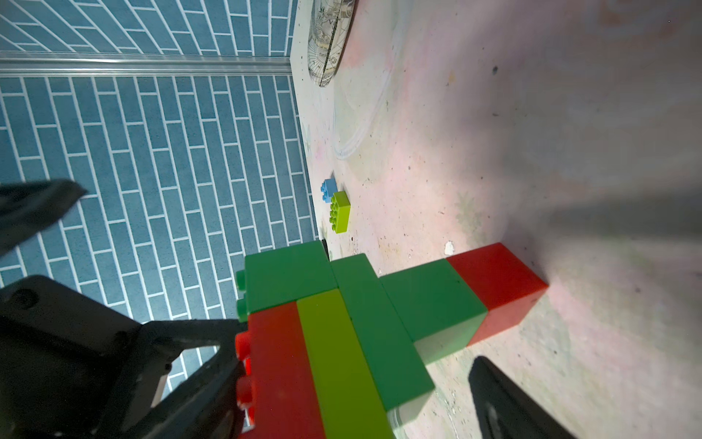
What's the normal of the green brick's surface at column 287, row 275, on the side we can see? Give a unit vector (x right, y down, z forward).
x=0.05, y=-0.76, z=-0.64
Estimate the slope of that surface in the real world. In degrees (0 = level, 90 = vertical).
89°
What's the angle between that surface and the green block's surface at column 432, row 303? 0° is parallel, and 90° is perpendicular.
1°
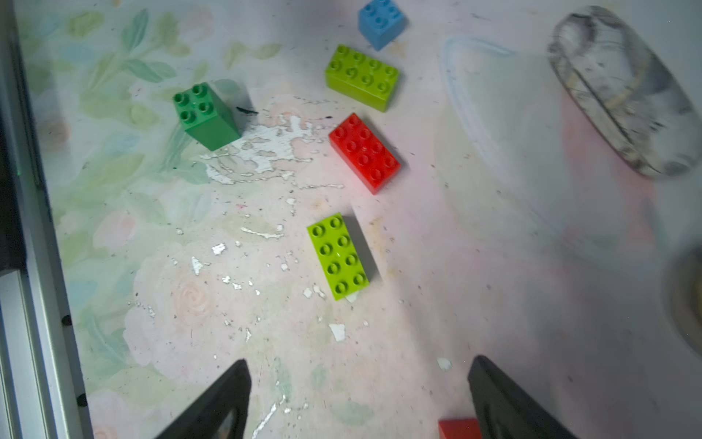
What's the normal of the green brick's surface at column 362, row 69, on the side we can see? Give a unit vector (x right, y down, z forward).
x=-0.05, y=-0.14, z=-0.99
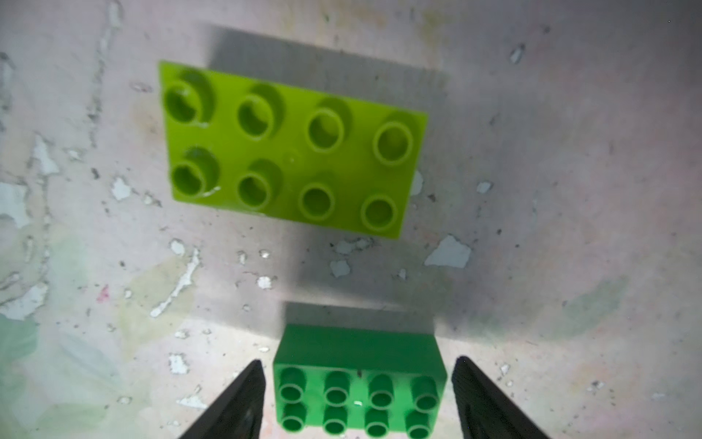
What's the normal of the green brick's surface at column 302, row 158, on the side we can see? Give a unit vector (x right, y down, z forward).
x=-0.02, y=0.33, z=-0.94
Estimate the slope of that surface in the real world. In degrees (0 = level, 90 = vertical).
1°
